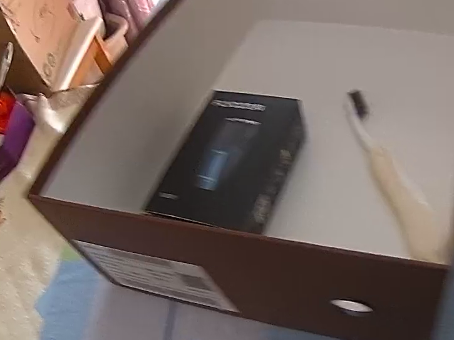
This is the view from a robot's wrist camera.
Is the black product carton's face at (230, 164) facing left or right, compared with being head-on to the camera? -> Left.
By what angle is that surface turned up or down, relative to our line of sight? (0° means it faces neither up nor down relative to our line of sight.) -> 41° up.
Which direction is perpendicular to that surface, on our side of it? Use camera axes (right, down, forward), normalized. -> (-0.25, -0.62, -0.74)
